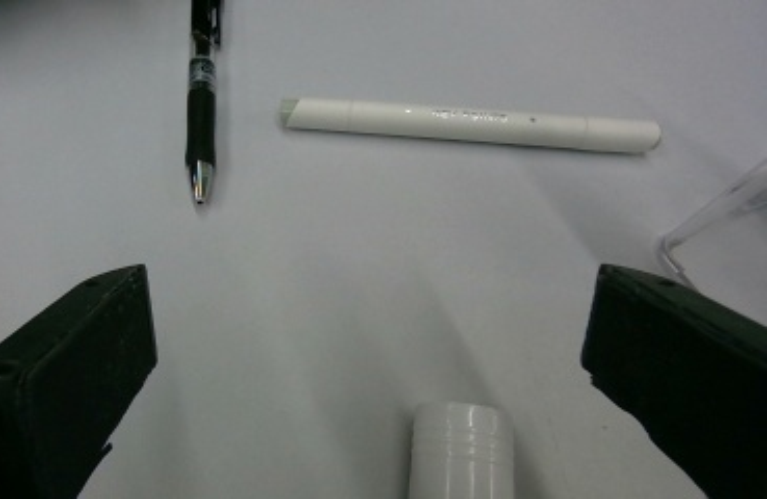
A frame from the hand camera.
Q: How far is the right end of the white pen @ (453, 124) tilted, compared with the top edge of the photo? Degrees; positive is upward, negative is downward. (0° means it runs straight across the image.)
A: -4
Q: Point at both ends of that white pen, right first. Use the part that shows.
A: (659, 140) and (281, 112)
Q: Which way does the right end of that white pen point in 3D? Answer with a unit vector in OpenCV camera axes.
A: (0.99, 0.10, 0.02)
